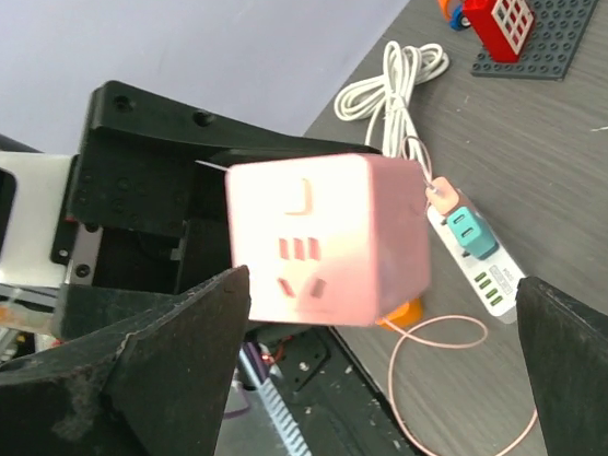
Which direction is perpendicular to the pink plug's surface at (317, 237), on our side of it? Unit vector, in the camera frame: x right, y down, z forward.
[-0.53, 0.09, -0.84]
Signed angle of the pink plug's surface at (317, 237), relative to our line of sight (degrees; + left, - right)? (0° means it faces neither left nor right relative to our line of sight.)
31
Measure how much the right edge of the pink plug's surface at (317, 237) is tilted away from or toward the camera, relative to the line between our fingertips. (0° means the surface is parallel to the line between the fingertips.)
22 deg toward the camera
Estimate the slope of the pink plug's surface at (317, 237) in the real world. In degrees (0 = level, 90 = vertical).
31 deg
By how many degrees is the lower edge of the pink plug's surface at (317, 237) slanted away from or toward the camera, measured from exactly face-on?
7 deg away from the camera
